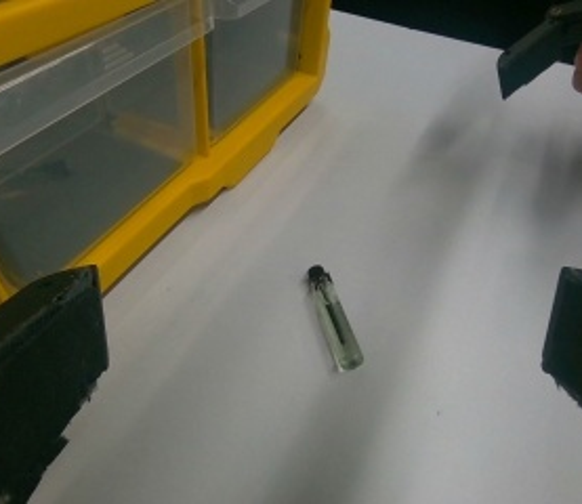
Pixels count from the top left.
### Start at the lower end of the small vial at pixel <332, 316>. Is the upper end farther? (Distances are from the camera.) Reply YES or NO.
YES

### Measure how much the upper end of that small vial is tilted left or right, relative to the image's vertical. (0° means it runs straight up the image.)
21 degrees left

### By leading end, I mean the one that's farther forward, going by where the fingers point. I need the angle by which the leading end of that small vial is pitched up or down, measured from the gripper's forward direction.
33 degrees up

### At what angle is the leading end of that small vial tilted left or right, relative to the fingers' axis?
17 degrees left

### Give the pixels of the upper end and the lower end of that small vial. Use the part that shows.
<313, 266> and <352, 369>

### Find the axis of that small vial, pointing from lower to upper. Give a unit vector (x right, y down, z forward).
(-0.26, -0.75, 0.61)

